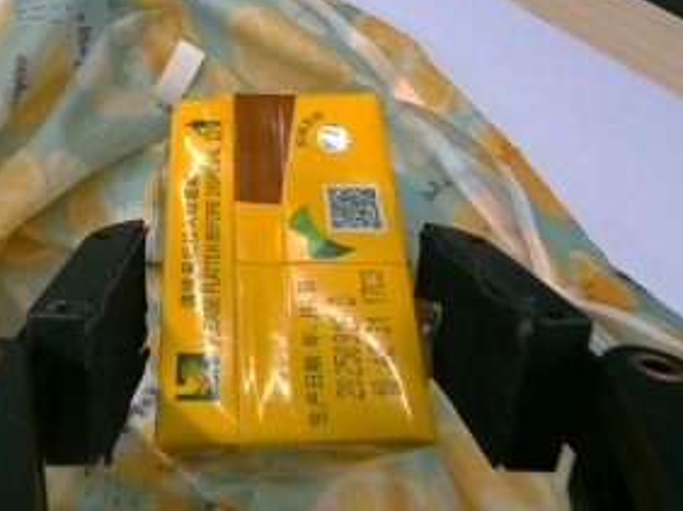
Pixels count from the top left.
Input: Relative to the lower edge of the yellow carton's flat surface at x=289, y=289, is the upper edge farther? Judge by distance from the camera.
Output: Yes
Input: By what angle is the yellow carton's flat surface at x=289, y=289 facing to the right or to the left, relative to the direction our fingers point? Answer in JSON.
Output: {"direction": "left", "degrees": 3}
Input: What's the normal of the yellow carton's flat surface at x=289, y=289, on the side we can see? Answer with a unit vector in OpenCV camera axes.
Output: x=0.16, y=-0.34, z=-0.93
